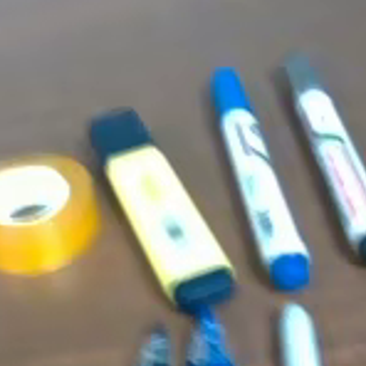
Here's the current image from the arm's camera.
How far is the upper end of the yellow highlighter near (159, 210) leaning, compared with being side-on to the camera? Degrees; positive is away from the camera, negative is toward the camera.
47
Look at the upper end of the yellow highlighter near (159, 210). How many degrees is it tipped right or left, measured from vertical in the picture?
Left by 28°.
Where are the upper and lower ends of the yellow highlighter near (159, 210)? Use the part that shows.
(107, 111) and (210, 307)
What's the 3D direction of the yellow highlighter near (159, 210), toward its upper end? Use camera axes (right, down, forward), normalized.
[-0.35, -0.59, 0.73]
